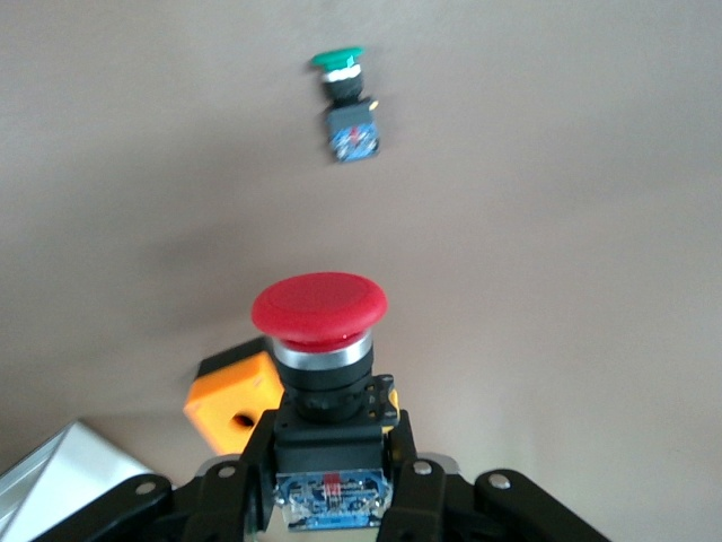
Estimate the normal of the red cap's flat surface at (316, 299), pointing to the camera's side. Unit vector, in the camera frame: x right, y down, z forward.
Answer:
(-0.02, -0.91, -0.40)
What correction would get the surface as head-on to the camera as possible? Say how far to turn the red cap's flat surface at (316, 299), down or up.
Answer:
Turn it 63 degrees down
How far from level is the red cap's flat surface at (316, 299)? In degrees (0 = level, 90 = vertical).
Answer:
89 degrees
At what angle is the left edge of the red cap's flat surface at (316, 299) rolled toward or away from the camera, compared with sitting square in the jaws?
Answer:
0 degrees
